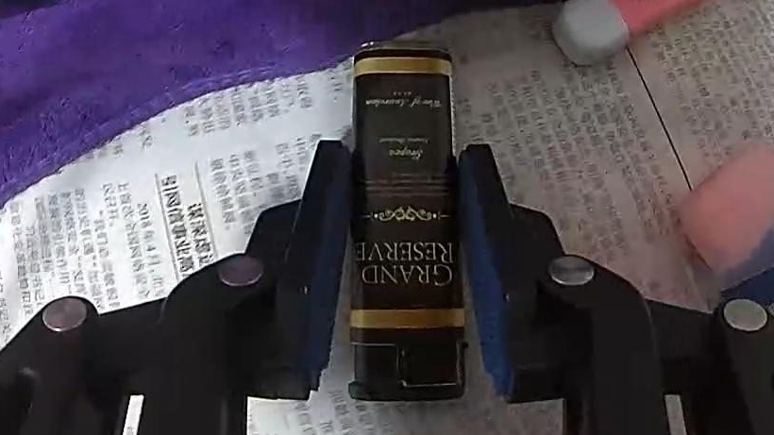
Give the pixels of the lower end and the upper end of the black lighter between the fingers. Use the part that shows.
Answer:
408,402 and 405,43
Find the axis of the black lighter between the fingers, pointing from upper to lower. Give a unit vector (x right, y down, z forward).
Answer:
x=0.00, y=0.99, z=-0.15
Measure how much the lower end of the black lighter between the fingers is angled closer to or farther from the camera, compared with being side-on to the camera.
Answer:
9° closer
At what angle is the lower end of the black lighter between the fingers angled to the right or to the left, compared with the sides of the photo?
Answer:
0°
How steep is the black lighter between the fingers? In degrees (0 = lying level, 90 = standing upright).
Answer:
2°
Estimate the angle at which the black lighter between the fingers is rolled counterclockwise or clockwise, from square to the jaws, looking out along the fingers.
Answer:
0°
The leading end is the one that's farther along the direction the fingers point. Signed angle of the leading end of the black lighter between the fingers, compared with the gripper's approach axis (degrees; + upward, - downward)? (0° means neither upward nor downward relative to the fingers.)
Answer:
46
